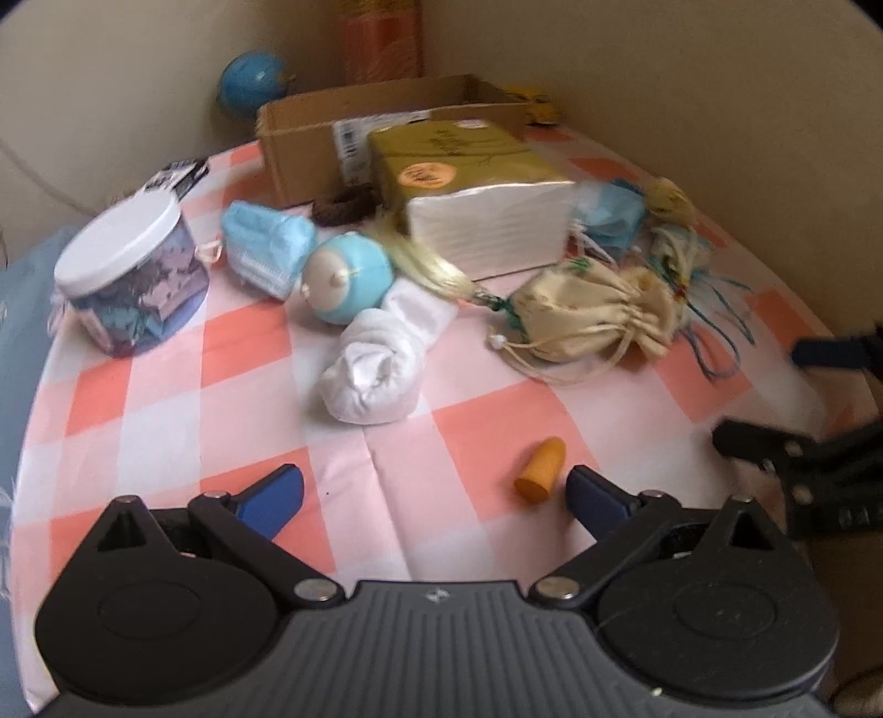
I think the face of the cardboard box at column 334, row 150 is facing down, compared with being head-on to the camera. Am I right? Yes.
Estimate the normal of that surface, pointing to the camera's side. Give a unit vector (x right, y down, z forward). (0.33, 0.74, -0.58)
